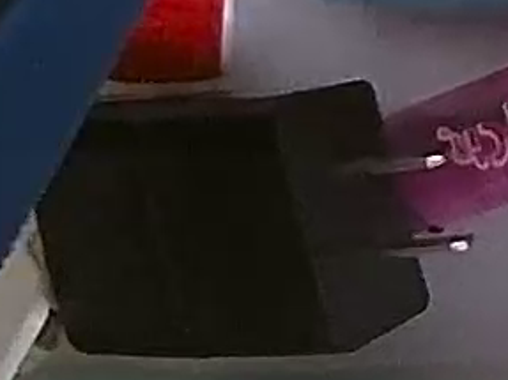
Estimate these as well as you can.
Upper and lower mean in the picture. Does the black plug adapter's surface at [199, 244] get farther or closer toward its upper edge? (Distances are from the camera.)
closer

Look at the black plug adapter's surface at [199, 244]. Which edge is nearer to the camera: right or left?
right

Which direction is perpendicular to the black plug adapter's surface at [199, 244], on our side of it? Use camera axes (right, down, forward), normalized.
[-0.53, 0.20, -0.82]

